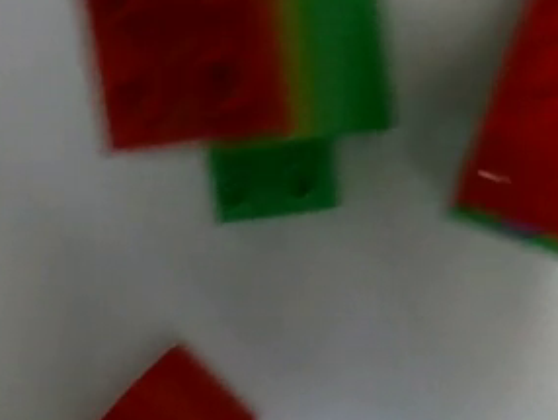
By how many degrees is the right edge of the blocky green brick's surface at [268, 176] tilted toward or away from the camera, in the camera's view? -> 12° toward the camera.
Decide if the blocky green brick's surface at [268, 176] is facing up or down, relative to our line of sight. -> Down.
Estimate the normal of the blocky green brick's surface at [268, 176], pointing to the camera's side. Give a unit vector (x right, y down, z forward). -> (-0.19, 0.30, -0.93)
